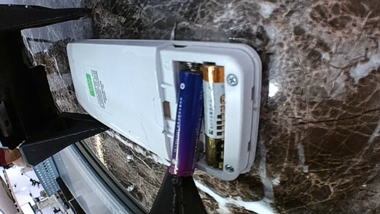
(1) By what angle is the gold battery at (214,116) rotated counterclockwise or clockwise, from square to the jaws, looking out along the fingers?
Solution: 5 degrees counterclockwise
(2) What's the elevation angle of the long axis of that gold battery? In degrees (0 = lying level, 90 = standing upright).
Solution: 0 degrees
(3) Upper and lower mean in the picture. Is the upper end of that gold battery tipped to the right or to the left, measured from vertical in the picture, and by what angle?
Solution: 1 degree to the left
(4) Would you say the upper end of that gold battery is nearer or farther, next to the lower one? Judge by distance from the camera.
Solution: nearer
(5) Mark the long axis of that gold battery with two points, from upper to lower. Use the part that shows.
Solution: (212,64) and (214,168)
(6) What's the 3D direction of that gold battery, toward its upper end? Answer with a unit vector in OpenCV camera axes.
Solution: (-0.07, -0.90, -0.43)
